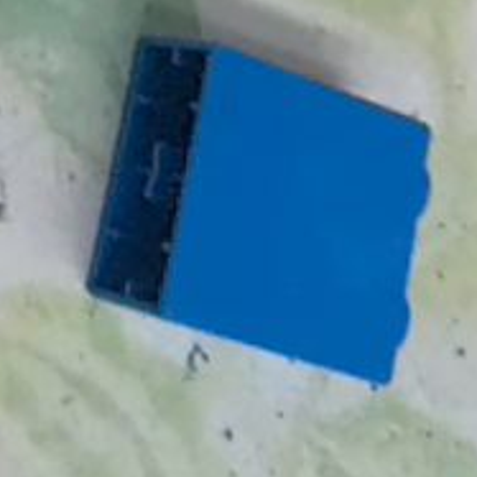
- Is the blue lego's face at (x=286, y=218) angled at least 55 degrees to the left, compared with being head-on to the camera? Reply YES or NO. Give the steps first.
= Normal (right, down, forward): (0.61, 0.12, -0.78)
Result: NO
